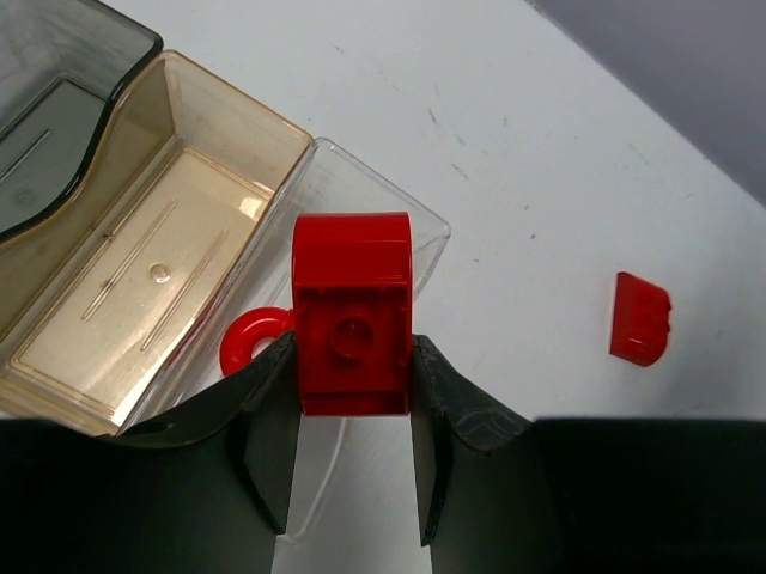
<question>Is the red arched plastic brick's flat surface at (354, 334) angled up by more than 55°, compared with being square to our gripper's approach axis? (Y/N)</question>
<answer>N</answer>
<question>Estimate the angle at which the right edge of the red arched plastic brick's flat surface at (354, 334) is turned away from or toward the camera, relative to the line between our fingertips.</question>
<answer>Away by 1°</answer>
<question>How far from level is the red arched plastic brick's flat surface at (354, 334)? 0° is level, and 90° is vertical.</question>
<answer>33°</answer>
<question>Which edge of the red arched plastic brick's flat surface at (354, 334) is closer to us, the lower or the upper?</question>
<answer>Upper</answer>
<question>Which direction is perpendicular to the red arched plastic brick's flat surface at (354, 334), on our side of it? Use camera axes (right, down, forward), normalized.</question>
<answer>x=0.03, y=0.21, z=-0.98</answer>
